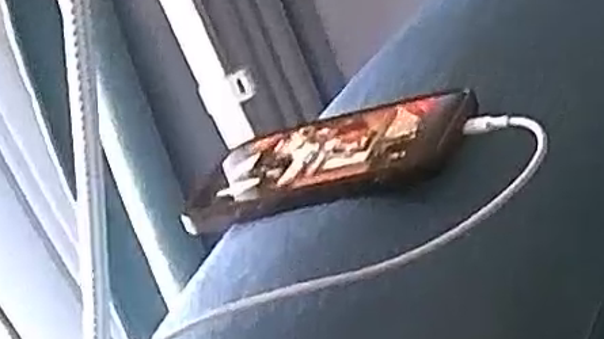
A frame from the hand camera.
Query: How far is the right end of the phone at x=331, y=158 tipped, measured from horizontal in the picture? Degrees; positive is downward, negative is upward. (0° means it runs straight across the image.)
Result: -16
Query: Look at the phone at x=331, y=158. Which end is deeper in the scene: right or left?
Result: left
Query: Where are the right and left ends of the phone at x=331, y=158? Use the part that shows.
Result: x=480, y=119 and x=186, y=204
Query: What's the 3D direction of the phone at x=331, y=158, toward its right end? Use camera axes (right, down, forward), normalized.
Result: x=0.87, y=-0.21, z=-0.43
